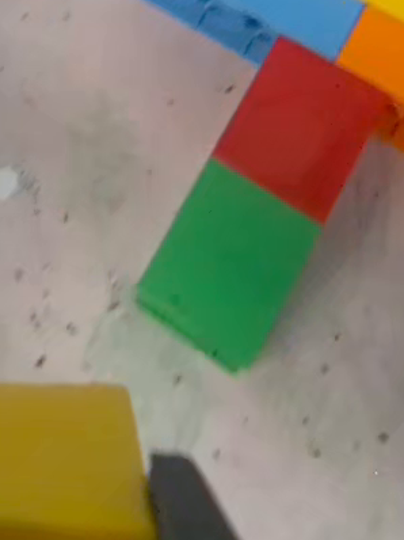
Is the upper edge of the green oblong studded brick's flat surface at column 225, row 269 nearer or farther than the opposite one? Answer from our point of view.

farther

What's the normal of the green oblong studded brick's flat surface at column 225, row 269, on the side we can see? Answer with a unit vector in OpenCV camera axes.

x=0.11, y=-0.17, z=-0.98

